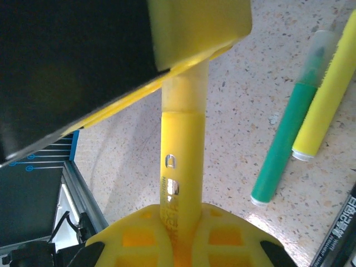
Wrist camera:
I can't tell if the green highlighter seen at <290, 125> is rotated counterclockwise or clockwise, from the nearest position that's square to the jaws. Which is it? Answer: clockwise
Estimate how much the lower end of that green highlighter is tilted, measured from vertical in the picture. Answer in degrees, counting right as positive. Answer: -22
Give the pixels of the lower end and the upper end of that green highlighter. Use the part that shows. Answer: <257, 205> and <329, 31>
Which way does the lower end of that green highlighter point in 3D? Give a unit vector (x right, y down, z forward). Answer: (-0.28, 0.94, 0.20)
